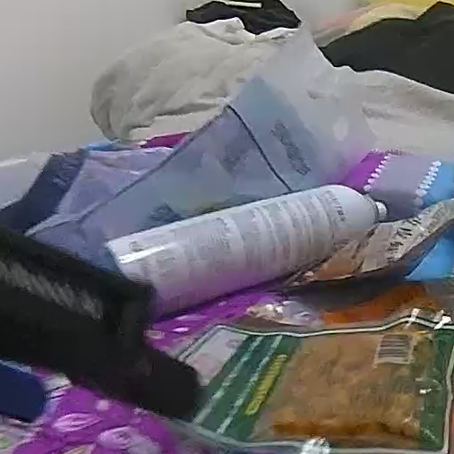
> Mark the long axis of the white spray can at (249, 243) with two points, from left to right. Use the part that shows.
(118, 288) and (384, 205)
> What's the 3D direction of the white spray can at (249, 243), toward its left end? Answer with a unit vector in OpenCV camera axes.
(-0.87, 0.24, -0.44)
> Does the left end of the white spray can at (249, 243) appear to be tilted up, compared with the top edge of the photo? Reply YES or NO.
NO
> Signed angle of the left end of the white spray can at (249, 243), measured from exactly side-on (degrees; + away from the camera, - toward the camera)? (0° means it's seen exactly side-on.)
-29
